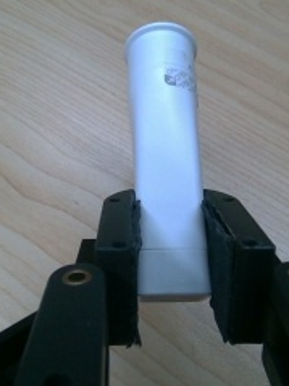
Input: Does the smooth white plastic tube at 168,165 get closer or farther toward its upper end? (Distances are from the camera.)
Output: Farther
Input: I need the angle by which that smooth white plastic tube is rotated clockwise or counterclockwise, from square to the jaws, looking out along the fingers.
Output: 3 degrees counterclockwise
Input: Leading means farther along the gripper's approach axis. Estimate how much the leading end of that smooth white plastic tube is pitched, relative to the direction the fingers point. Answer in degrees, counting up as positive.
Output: 68
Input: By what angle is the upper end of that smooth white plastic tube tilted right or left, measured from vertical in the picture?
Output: 3 degrees left
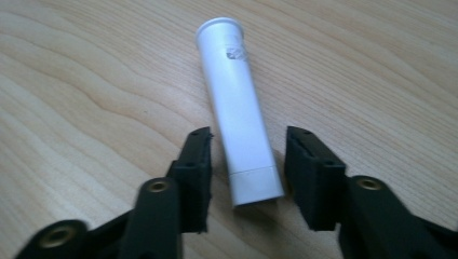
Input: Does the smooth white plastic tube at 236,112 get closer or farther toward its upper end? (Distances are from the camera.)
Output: Farther
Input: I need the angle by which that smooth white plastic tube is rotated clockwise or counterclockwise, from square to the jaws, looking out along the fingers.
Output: 16 degrees counterclockwise
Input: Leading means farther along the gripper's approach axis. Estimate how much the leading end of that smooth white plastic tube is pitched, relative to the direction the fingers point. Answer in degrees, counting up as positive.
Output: 50
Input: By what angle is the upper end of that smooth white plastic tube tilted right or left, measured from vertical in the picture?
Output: 14 degrees left
